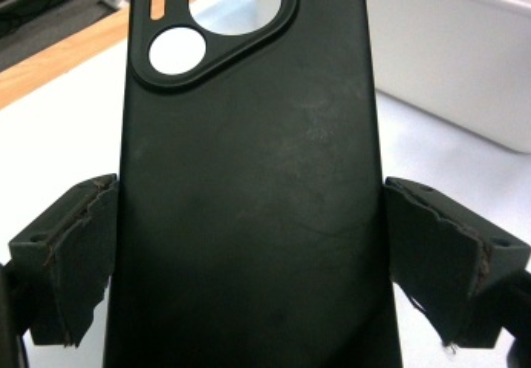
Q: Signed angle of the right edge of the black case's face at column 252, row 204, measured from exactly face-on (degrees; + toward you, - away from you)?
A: -5
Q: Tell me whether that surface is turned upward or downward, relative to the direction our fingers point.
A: upward
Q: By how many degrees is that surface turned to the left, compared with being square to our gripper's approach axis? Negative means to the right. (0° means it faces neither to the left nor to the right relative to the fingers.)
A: 1
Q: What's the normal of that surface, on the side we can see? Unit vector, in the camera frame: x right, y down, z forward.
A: x=0.12, y=-0.18, z=-0.98
